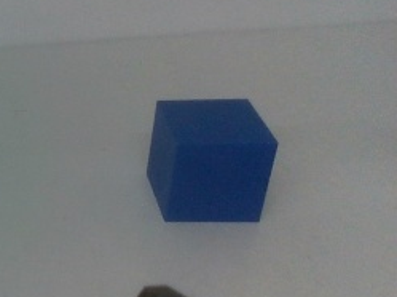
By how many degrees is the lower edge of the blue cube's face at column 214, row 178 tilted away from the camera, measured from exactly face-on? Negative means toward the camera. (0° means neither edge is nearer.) 34
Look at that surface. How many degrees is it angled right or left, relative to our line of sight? Right by 15°
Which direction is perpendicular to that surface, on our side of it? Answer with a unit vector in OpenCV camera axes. x=0.21, y=0.52, z=-0.83
